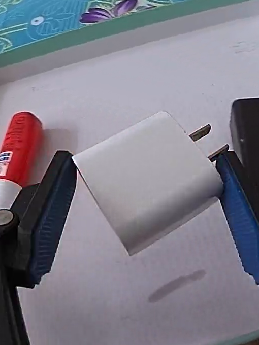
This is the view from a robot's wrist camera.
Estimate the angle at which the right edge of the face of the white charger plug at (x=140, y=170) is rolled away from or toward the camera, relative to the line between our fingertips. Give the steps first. Normal (right, down, forward): (-0.09, -0.43, -0.90)
Line between the fingertips: (1.00, 0.01, -0.04)
Result: Toward by 3 degrees
